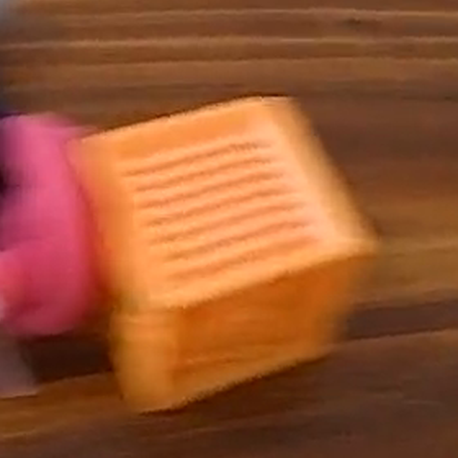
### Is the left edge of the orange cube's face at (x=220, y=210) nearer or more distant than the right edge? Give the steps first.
Normal (right, down, forward): (0.12, -0.57, -0.81)
Result: Nearer

